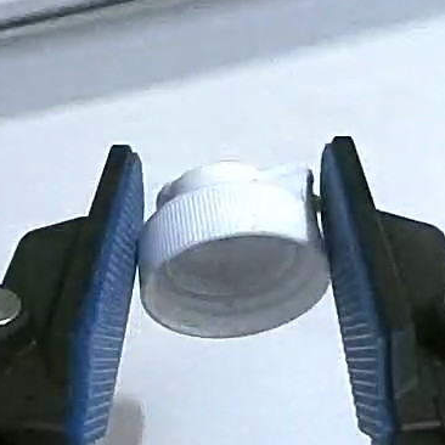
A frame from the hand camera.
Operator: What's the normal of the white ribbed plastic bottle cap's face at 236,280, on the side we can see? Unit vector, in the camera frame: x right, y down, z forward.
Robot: [0.03, 0.76, -0.65]
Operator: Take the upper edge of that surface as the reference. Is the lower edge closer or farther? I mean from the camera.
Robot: Farther.
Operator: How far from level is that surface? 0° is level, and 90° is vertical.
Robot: 77 degrees.
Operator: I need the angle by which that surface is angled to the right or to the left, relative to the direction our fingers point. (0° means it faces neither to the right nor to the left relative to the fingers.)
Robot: Right by 1 degree.
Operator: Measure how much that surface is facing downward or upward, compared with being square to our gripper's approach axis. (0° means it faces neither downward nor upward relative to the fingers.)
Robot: Down by 15 degrees.
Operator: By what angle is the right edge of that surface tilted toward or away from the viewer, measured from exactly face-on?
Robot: Away by 4 degrees.
